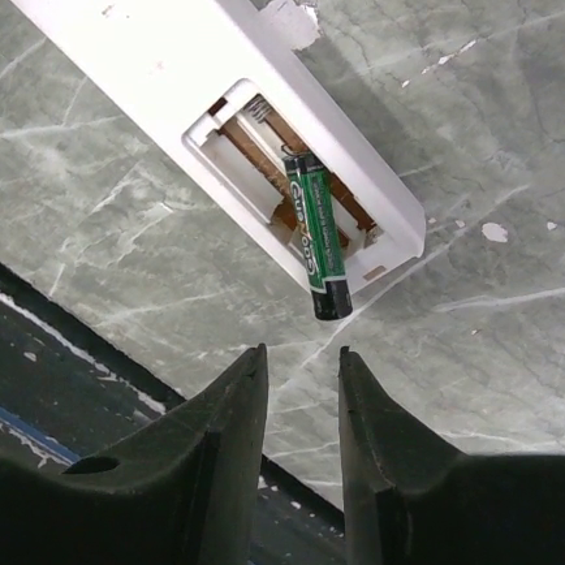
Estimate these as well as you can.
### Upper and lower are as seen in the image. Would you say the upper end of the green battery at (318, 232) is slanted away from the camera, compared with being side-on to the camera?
no

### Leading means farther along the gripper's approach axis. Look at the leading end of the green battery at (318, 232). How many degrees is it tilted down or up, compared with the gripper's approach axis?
up by 55 degrees

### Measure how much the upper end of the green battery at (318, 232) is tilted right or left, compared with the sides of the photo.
left by 10 degrees

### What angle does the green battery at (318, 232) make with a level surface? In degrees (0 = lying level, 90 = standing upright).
20 degrees

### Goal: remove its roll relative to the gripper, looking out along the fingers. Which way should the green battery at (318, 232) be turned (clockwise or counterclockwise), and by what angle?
turn it clockwise by 12 degrees

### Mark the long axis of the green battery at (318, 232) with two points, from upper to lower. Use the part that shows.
(302, 142) and (334, 319)

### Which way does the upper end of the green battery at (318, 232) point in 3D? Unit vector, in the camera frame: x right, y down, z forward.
[-0.20, -0.95, -0.23]

